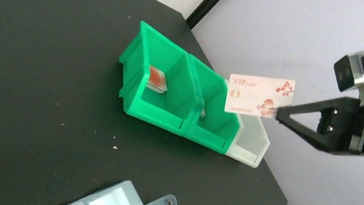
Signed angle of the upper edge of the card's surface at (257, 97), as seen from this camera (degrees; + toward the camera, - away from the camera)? -13
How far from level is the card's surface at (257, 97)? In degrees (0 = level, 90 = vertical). 61 deg
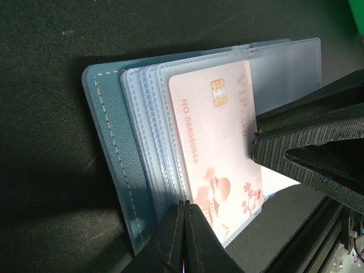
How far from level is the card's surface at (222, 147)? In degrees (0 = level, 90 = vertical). 1 deg
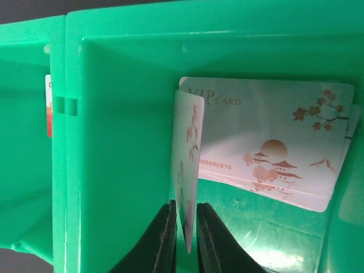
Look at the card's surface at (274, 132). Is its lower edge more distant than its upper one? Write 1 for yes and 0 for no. 1
